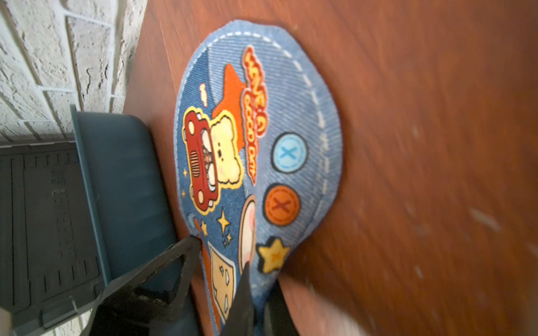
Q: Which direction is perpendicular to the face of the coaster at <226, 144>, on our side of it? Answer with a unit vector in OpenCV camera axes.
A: (-0.73, 0.17, -0.66)
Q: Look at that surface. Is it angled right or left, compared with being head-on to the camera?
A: Left
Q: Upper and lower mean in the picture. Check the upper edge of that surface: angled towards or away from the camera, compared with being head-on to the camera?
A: Towards
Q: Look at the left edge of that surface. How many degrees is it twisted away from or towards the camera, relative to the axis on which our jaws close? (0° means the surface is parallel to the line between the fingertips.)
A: Away by 49°
